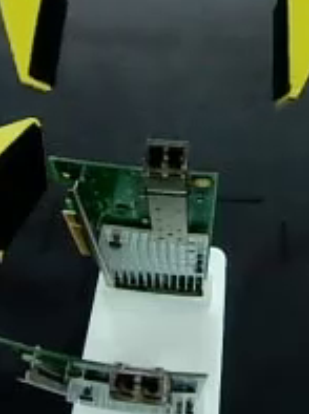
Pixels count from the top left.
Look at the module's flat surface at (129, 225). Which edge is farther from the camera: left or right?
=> the left edge
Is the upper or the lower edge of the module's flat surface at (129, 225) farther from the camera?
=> the lower edge
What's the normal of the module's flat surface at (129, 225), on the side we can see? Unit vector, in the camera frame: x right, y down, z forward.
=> x=-0.13, y=0.82, z=-0.56
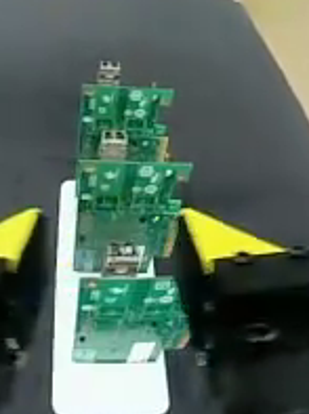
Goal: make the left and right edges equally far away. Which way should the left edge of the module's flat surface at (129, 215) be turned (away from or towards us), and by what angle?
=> turn it 3 degrees away from us
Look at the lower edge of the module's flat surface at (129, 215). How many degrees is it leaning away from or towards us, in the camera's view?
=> 51 degrees away from us
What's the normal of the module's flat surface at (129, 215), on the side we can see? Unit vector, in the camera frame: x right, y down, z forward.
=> x=0.07, y=0.76, z=-0.64
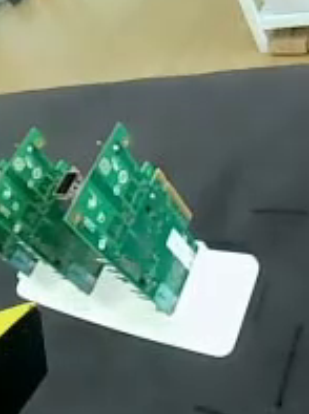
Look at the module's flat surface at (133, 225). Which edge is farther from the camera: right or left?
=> the right edge
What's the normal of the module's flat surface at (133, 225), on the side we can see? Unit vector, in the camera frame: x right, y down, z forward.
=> x=0.81, y=0.05, z=-0.59
